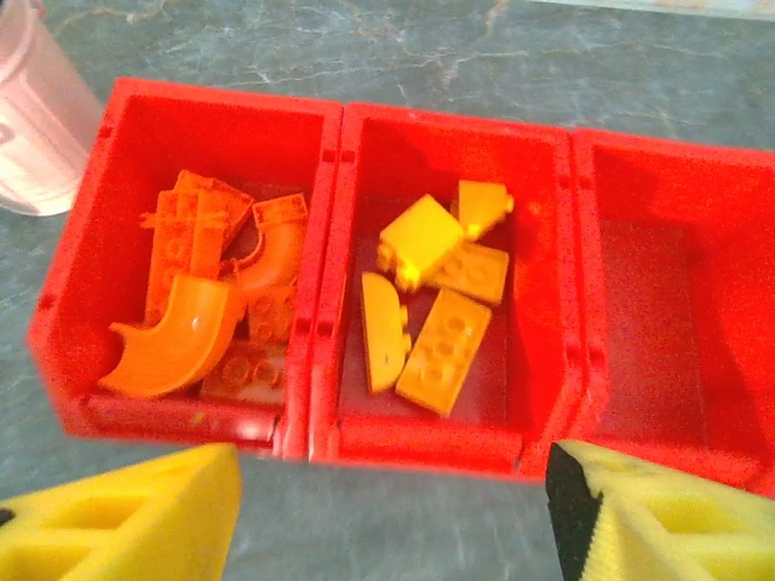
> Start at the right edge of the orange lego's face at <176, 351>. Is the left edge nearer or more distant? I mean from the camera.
more distant
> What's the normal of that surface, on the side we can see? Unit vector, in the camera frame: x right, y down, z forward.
(-0.27, -0.05, -0.96)
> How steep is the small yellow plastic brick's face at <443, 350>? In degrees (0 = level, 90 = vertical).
6 degrees
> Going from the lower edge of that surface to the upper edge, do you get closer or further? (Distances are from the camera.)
further
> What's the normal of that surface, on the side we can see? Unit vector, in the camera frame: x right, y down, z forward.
(0.10, -0.42, -0.90)
